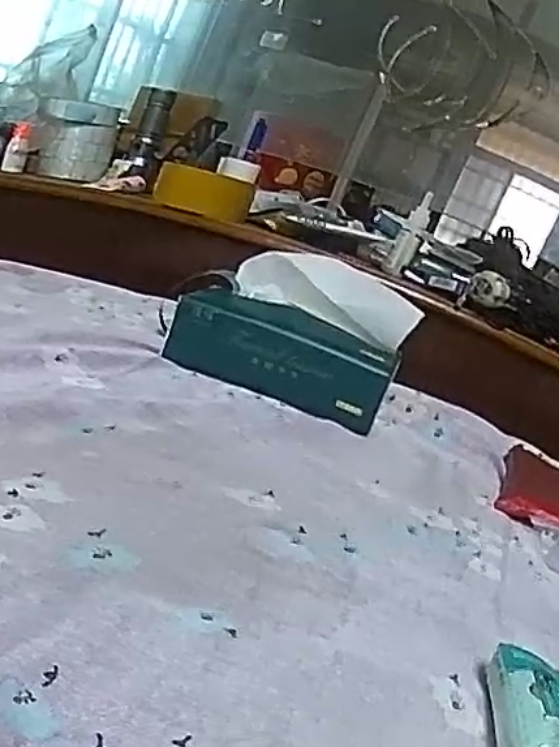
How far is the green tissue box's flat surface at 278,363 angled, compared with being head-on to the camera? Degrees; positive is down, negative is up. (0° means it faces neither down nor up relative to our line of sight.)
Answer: 3
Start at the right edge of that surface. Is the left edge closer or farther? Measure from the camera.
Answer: Farther
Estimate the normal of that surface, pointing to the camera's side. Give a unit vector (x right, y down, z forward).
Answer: [-0.16, 0.06, -0.98]
